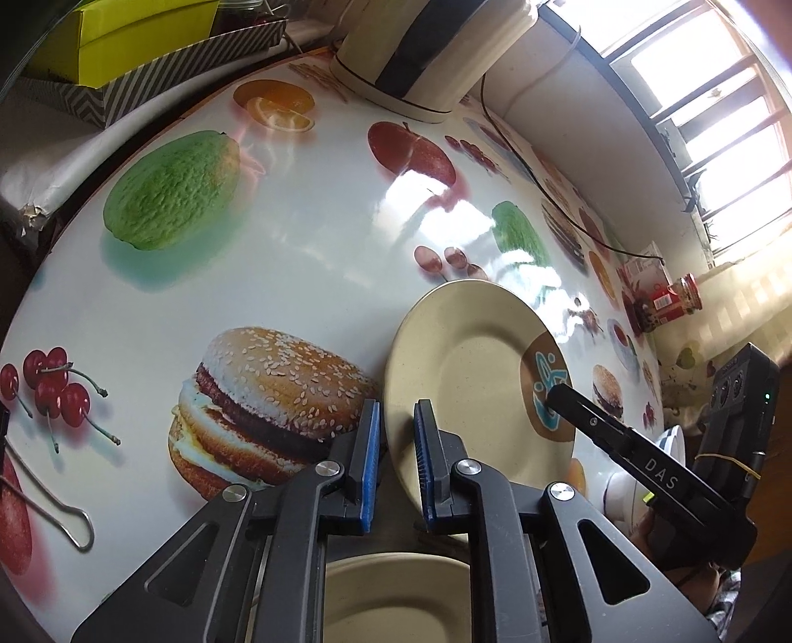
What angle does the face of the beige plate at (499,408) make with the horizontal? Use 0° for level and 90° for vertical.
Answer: 4 degrees.
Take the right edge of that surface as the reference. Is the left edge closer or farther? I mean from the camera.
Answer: Closer.
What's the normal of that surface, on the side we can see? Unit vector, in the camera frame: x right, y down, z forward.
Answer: x=0.43, y=-0.32, z=-0.84
